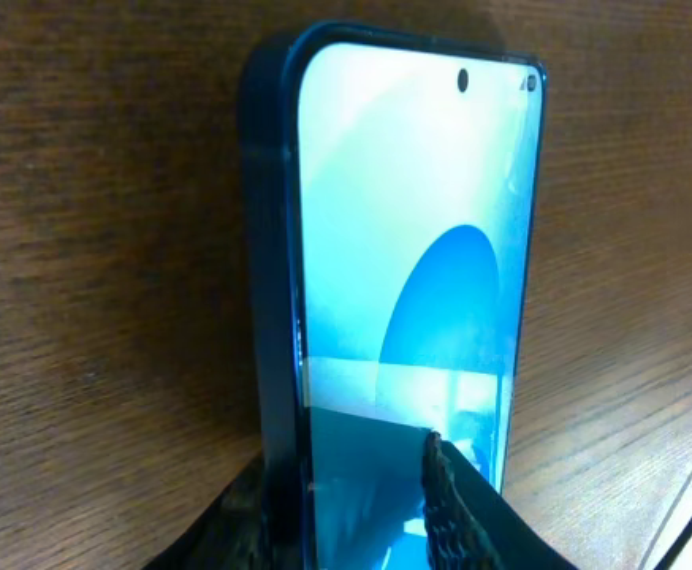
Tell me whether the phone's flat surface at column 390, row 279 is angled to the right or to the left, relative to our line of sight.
Right
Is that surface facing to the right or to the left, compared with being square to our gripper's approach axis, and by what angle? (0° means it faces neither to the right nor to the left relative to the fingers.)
Right by 43°
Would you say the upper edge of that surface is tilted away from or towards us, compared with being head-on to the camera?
Towards
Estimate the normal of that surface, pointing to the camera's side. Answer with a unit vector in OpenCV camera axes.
x=0.64, y=0.21, z=-0.74
